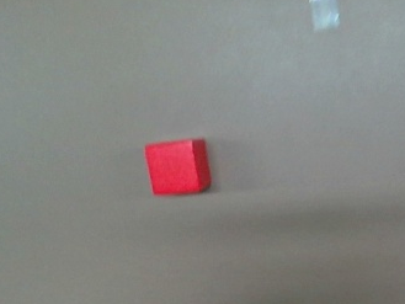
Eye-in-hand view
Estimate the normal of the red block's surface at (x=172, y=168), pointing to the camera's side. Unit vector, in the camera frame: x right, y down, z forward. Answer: x=-0.27, y=0.05, z=-0.96
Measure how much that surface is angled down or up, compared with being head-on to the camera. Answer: down by 5°
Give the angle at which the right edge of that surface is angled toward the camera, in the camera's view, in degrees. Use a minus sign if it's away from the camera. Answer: 19
